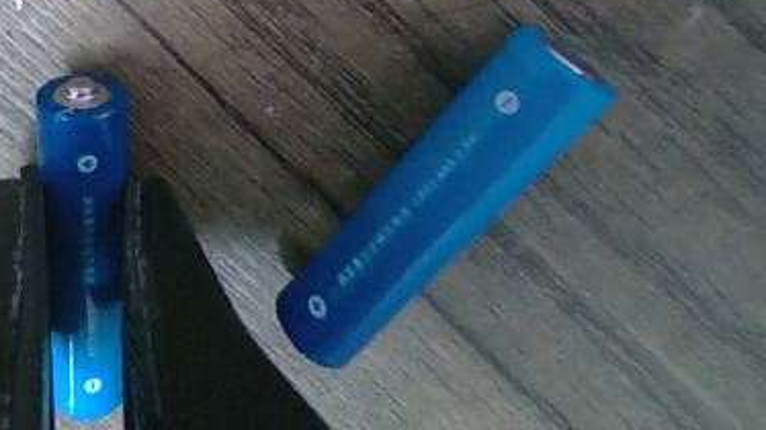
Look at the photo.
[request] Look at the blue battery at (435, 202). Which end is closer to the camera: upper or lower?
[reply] Upper.
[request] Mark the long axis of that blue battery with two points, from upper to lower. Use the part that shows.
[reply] (572, 54) and (299, 348)
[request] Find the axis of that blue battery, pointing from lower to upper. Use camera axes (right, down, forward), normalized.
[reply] (0.59, -0.65, -0.48)
